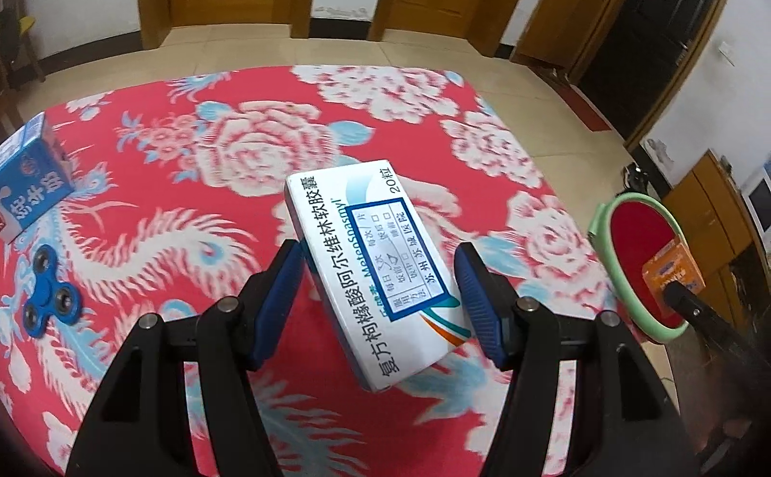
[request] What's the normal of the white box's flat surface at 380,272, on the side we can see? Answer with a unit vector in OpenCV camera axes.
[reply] [0.32, -0.40, -0.86]
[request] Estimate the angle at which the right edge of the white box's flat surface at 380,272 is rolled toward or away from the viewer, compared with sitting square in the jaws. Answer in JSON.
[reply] {"direction": "away", "degrees": 17}
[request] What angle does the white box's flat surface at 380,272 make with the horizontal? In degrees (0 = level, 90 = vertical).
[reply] 6°
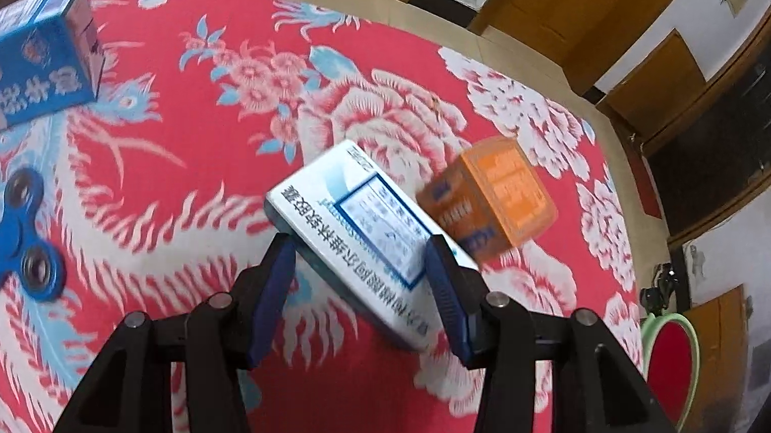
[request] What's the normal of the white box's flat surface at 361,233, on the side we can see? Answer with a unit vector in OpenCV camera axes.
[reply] [0.38, -0.30, -0.88]
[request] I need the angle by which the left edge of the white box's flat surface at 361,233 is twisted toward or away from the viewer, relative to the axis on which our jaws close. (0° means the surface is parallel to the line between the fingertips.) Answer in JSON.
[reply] {"direction": "toward", "degrees": 18}
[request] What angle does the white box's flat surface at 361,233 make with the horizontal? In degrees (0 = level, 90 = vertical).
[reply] 4°
